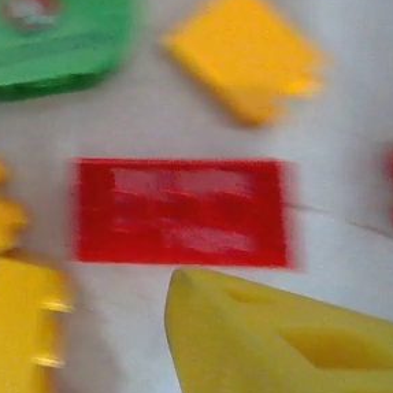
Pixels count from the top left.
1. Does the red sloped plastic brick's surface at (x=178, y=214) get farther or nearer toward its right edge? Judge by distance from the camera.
Farther
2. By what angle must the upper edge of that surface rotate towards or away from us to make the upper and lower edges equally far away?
0°
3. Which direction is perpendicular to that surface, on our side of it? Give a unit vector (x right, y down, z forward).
(0.20, -0.03, -0.98)
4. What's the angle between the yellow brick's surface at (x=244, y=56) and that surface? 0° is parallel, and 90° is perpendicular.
3°
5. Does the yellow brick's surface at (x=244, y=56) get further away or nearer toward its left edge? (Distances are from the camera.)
Nearer
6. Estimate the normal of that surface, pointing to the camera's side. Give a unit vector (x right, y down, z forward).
(0.22, 0.02, -0.98)
